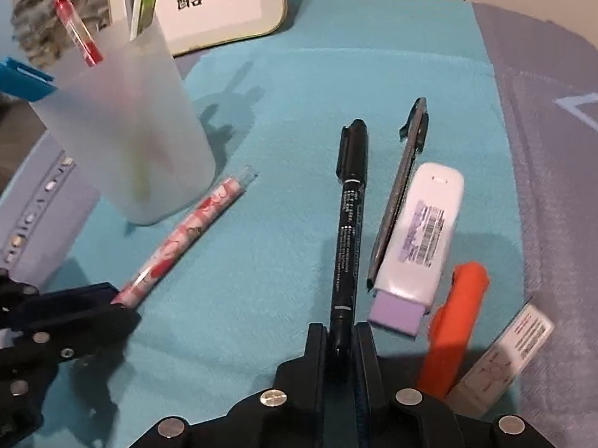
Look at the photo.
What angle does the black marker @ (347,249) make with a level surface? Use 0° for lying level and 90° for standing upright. 3°
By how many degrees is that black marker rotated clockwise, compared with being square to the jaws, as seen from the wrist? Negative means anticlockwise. 6
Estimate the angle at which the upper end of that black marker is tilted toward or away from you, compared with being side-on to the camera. away by 30°
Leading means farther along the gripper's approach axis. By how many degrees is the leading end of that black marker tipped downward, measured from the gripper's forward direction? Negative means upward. -49
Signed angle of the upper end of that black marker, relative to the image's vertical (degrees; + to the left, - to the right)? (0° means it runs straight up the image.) -4
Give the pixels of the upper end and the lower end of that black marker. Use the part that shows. (356,119) and (337,379)
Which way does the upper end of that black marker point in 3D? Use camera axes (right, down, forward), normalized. (0.13, -0.87, 0.48)
